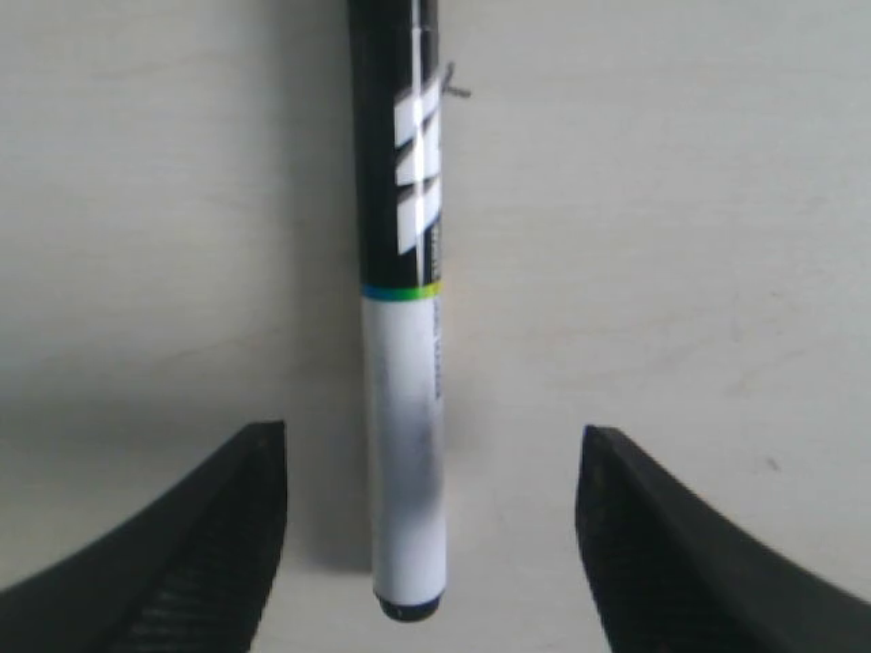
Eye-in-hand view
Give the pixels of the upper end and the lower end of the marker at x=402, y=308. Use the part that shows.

x=393, y=0 and x=411, y=621

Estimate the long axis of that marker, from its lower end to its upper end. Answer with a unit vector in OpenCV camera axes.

(-0.01, -0.94, -0.35)

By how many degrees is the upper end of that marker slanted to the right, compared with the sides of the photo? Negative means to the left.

-2

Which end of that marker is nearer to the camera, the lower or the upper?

Upper

